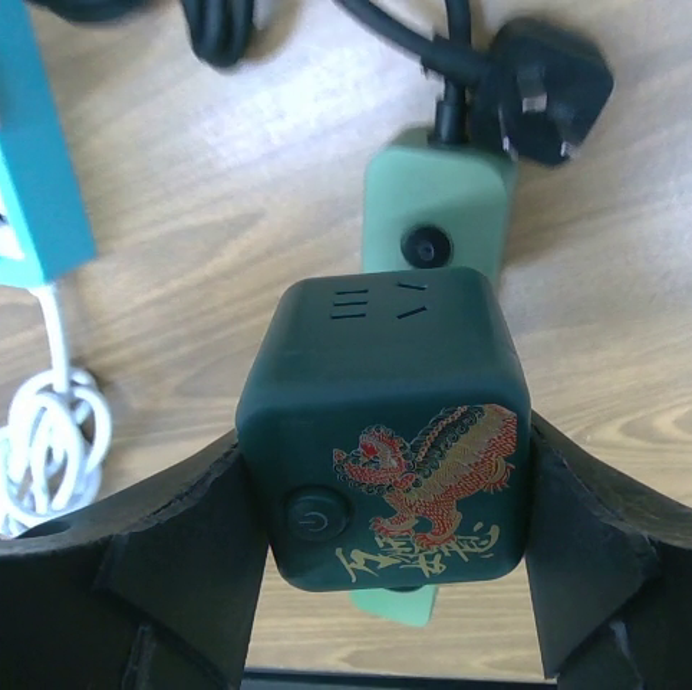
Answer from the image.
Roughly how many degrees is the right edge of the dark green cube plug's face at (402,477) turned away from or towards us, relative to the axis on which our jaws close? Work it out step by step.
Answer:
Normal (right, down, forward): (-0.10, 0.47, -0.87)
Line between the fingertips: (0.99, -0.01, -0.13)
Result: Away by 1°
